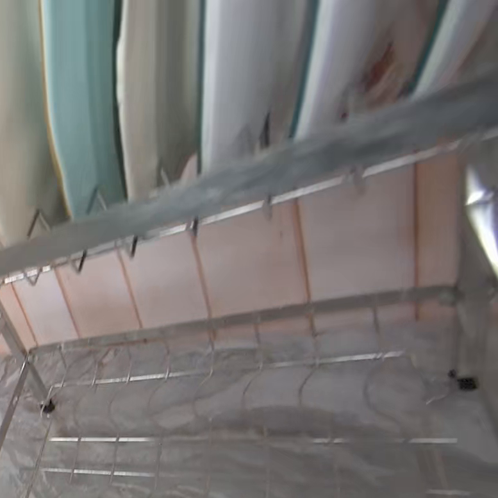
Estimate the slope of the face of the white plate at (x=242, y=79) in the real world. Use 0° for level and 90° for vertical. 83°
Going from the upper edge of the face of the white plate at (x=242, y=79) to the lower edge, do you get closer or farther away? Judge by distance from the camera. farther away
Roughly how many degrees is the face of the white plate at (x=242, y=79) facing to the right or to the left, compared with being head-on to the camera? right by 32°
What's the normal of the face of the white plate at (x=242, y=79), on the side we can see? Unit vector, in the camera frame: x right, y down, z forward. x=0.49, y=0.51, z=-0.70
